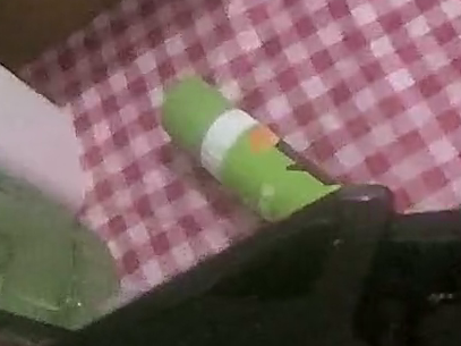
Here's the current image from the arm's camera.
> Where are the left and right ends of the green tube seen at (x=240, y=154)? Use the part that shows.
(x=166, y=89) and (x=318, y=217)
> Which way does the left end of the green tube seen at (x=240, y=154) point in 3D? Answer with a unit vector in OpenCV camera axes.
(-0.67, -0.52, 0.53)
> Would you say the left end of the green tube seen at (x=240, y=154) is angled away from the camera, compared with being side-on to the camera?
Yes.
